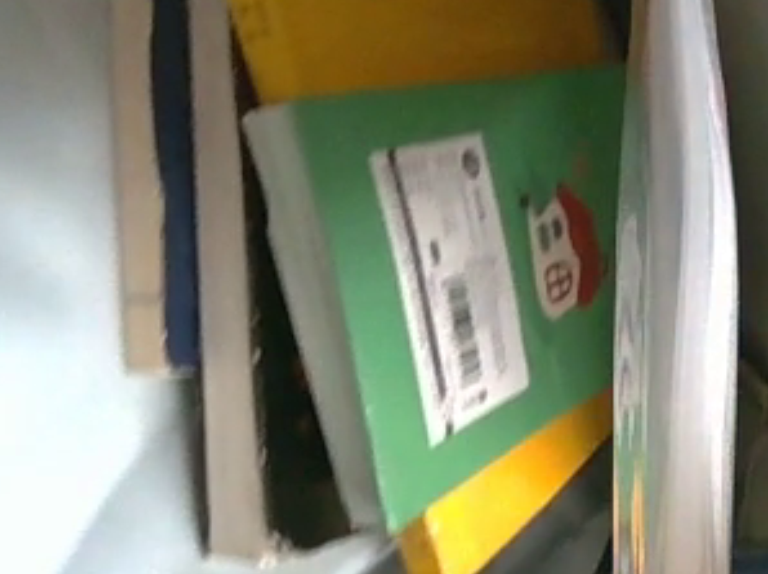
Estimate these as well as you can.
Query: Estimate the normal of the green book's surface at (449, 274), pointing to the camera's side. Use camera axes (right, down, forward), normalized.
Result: (0.71, -0.01, -0.70)
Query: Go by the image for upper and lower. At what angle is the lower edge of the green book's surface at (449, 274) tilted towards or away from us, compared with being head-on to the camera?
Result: Towards us by 1°.
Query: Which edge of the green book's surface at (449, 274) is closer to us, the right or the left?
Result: The left edge.
